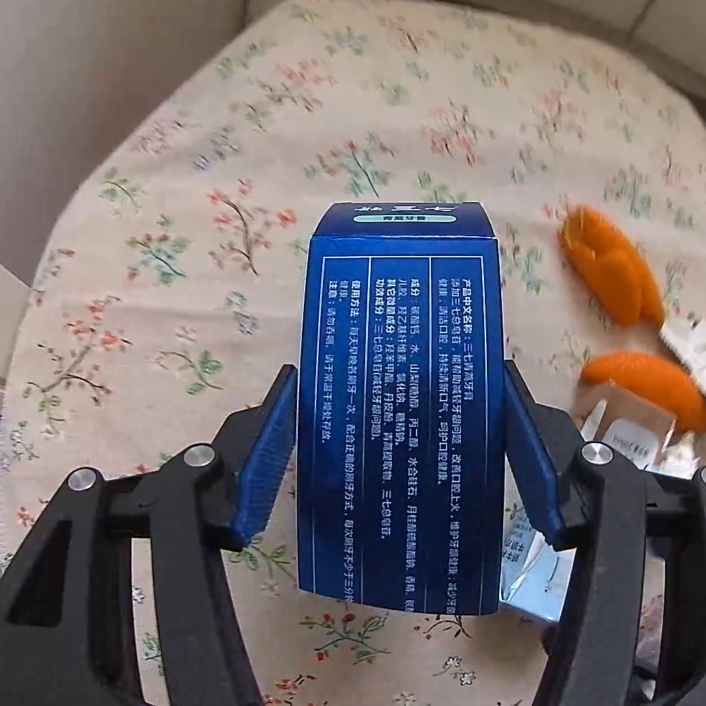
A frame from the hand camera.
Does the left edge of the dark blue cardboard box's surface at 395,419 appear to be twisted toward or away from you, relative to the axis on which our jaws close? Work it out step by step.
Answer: Normal (right, down, forward): [-0.23, -0.15, -0.96]
Line between the fingertips: [1.00, 0.01, -0.09]
Result: Away.
